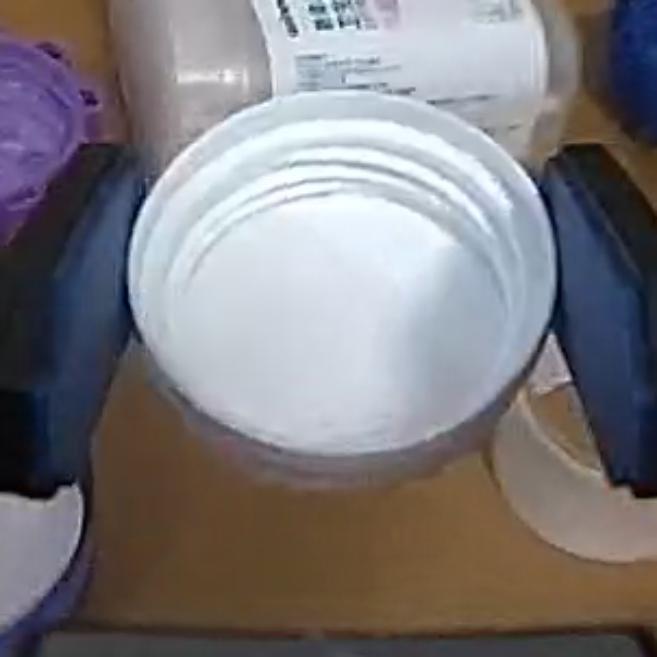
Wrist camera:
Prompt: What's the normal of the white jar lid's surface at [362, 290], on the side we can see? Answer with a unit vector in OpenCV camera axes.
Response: [0.07, -0.33, -0.94]

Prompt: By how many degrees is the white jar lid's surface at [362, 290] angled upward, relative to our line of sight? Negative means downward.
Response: 20

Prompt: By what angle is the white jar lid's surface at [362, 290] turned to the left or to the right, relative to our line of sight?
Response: Right by 5°.

